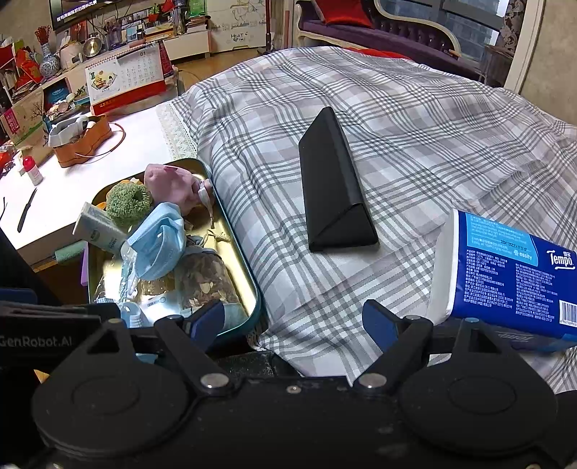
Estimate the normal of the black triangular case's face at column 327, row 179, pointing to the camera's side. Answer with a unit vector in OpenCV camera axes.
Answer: [-0.88, -0.25, -0.40]
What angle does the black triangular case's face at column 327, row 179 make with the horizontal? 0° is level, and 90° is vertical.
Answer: 60°
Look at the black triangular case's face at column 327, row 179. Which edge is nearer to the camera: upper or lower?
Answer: Lower
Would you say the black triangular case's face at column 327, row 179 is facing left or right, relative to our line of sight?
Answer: Left
